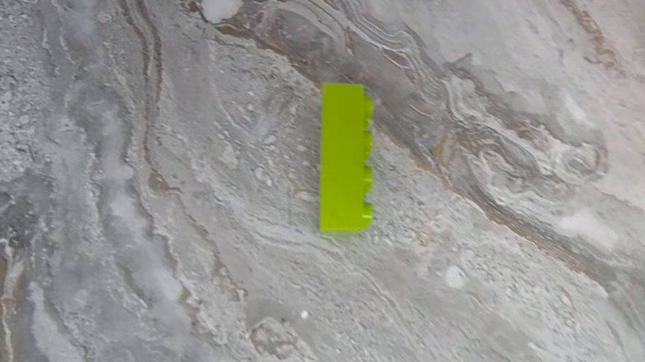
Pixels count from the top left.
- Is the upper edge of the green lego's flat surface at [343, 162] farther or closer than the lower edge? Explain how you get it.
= Normal (right, down, forward): x=-0.04, y=-0.17, z=-0.98
Result: Farther.
